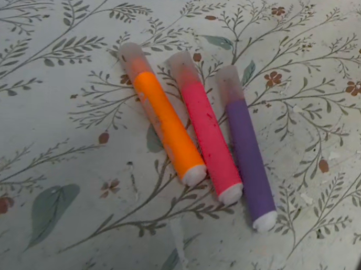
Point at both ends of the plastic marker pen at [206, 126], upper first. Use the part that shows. [178, 52] and [234, 202]
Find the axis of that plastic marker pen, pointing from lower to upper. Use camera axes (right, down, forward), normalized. (-0.29, -0.77, 0.57)
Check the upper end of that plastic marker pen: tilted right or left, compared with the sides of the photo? Left.
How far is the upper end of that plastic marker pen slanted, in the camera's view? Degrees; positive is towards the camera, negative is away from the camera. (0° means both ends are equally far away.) -35
